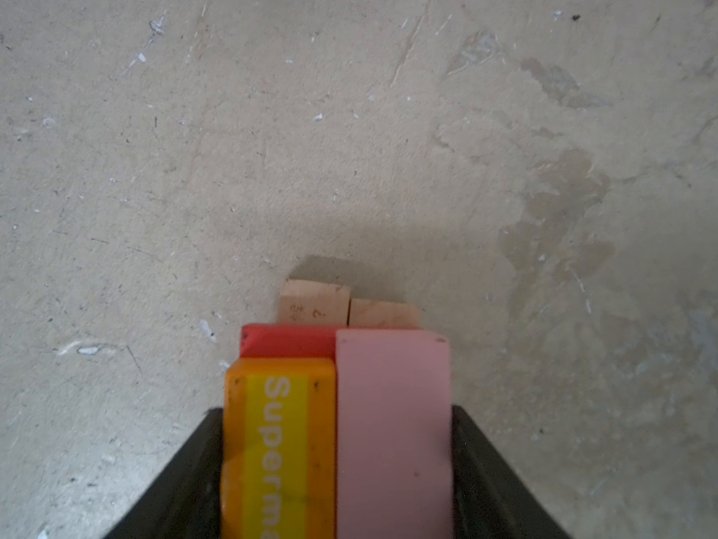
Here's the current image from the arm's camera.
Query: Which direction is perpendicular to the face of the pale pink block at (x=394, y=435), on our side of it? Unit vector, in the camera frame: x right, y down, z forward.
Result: (0.12, -0.06, -0.99)
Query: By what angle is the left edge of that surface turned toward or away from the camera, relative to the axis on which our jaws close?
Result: Toward by 2°
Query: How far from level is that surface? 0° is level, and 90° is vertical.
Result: 1°
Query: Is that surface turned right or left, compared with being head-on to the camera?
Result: Right
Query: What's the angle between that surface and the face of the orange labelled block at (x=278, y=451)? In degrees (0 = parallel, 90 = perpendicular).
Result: 2°
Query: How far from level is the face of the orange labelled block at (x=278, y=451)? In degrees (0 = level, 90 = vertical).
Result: 2°
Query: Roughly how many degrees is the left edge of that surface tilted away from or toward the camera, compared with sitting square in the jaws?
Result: Toward by 4°
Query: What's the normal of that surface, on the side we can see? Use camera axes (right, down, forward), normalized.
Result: (0.15, -0.08, -0.99)
